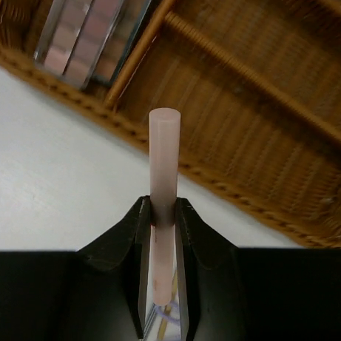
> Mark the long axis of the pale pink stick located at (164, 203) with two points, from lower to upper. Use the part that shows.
(162, 305) and (166, 108)
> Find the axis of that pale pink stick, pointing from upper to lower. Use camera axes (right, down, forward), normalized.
x=-0.02, y=0.84, z=0.55
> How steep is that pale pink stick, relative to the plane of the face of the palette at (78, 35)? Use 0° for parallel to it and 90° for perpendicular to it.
15 deg
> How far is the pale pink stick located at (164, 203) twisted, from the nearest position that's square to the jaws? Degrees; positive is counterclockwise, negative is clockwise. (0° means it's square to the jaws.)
-2
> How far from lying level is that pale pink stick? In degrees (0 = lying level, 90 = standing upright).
22 deg
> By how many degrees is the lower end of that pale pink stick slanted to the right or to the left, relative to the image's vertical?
1 deg left
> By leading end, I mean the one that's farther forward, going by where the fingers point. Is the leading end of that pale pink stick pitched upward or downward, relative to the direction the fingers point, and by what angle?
73 deg up
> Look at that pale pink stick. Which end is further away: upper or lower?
lower
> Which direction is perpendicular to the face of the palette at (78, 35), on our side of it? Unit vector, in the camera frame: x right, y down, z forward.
x=0.08, y=0.31, z=-0.95
